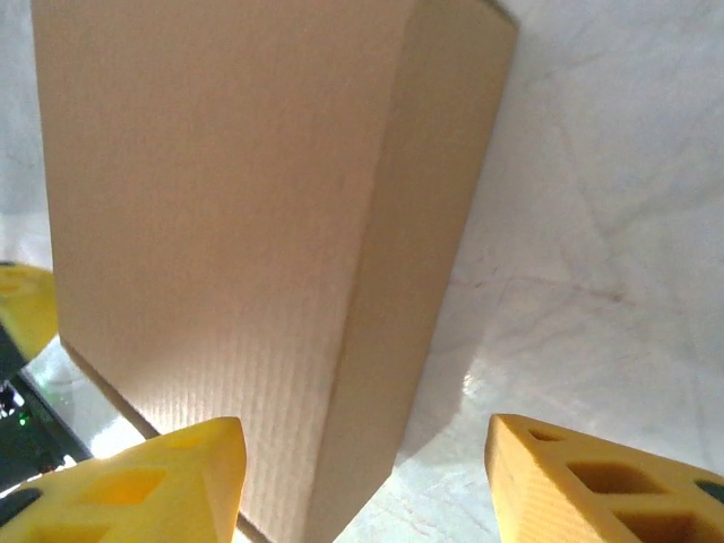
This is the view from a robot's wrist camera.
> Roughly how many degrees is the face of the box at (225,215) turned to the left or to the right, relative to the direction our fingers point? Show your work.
Normal (right, down, forward): [-0.57, 0.21, -0.79]
Fingers: [-0.01, -0.44, 0.90]
Result: 36 degrees left
